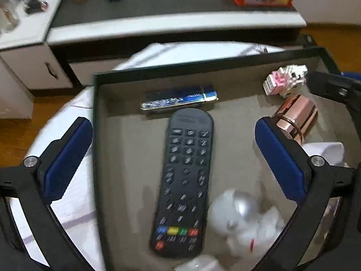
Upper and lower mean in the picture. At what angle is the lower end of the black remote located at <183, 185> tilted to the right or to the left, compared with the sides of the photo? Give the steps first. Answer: Ends: lower <169, 258>; upper <194, 108>
Result: Left by 9°
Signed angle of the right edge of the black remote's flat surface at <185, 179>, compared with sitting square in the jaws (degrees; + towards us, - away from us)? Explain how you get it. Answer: Normal (right, down, forward): [0.05, -0.23, -0.97]
Line between the fingertips: [1.00, -0.01, 0.06]
Result: 0
